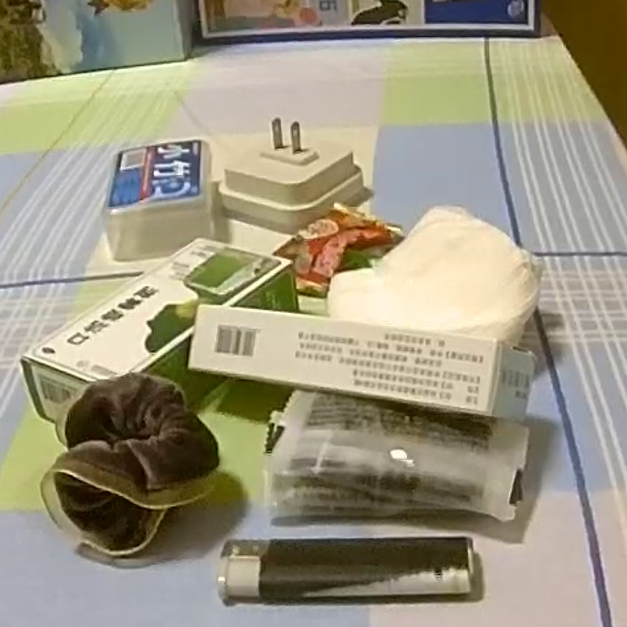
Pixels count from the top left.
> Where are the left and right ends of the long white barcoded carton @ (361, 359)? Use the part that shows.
(192, 332) and (530, 388)
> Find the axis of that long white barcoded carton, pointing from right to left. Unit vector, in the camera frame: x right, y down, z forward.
(-0.85, -0.12, 0.51)
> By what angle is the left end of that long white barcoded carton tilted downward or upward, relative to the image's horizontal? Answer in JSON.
{"direction": "up", "degrees": 10}
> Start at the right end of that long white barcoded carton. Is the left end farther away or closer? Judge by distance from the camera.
Farther away
